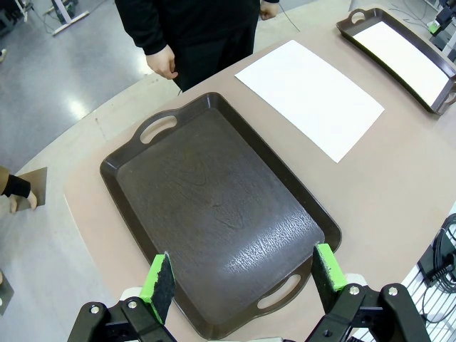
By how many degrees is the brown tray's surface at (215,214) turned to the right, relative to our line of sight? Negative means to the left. -5
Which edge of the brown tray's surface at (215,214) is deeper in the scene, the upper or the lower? upper
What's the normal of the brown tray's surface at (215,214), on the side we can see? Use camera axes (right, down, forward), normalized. [-0.04, -0.38, -0.93]
